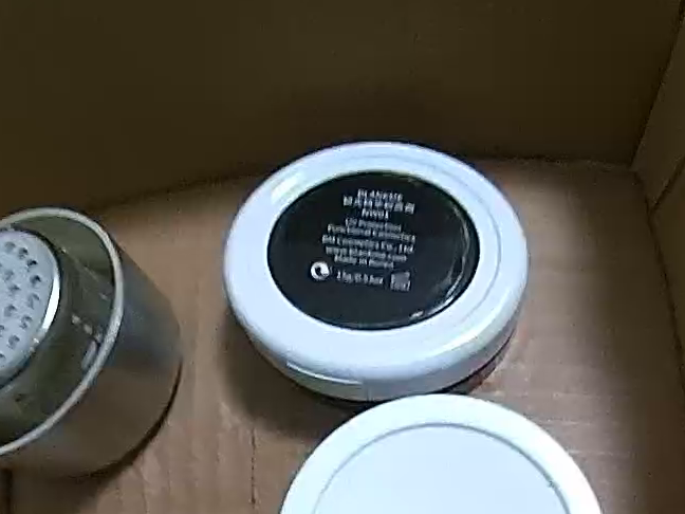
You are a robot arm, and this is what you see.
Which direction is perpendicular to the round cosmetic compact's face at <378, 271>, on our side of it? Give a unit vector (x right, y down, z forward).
x=-0.13, y=-0.54, z=-0.83
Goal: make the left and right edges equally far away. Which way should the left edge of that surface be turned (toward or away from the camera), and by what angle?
Turn it 5 deg toward the camera
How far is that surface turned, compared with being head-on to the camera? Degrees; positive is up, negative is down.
32
